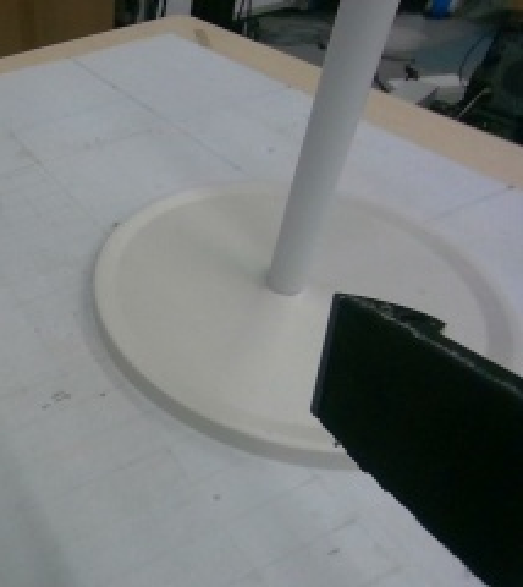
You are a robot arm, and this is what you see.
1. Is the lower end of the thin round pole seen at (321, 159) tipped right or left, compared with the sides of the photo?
left
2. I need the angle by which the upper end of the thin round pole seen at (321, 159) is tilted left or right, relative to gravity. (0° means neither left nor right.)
0°
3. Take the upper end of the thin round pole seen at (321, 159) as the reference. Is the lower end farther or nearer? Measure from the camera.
farther
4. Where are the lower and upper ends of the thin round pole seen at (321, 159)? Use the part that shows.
(278, 292) and (373, 0)
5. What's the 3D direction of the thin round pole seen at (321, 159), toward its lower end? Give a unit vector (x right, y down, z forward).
x=-0.20, y=0.74, z=0.64
